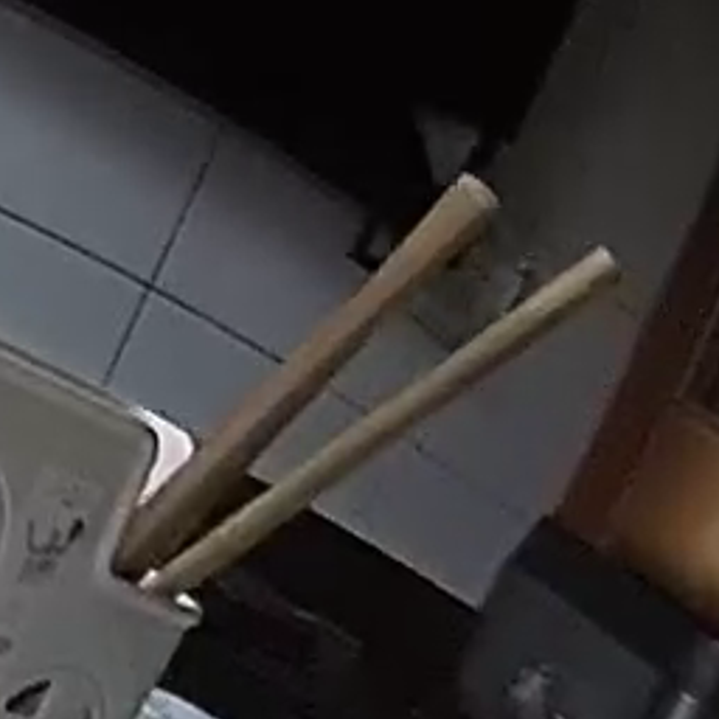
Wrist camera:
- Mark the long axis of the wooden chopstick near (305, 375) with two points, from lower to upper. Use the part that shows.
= (123, 569) and (482, 185)
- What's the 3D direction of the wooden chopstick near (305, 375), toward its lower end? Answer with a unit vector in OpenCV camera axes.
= [-0.65, 0.67, 0.35]
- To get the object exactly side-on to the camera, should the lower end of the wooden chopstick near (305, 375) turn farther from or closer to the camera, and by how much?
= Turn it 23° closer to the camera
